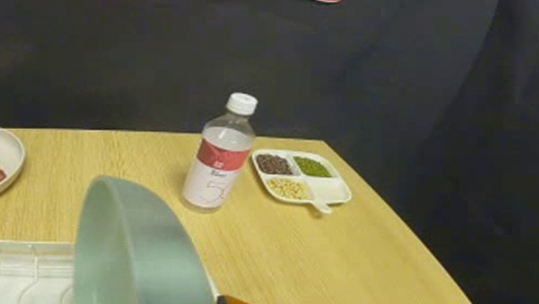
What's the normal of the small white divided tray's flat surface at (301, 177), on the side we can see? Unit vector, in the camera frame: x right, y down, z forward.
(0.30, -0.81, -0.51)
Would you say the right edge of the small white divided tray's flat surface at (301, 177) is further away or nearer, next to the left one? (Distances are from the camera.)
Further away.
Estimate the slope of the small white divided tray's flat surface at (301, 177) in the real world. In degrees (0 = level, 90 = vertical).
3°.
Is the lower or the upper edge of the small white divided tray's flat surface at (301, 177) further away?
The upper edge.
